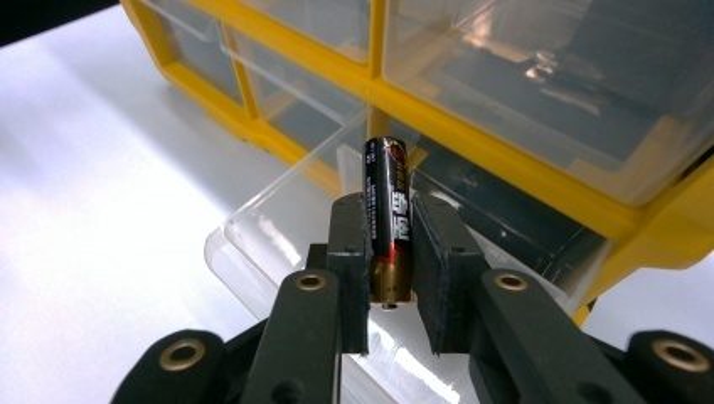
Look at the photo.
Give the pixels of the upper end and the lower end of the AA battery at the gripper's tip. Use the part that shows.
385,137 and 392,305
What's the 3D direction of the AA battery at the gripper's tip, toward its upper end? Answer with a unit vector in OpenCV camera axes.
(-0.01, -0.92, 0.38)
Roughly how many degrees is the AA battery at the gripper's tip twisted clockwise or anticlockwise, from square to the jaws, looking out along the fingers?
1° anticlockwise
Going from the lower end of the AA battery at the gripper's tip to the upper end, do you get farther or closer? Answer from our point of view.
farther
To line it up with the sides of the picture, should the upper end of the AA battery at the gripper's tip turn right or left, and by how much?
turn it 3° right
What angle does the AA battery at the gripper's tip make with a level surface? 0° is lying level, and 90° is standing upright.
13°
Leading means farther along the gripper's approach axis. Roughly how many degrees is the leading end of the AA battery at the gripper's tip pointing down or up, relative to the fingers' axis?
50° up
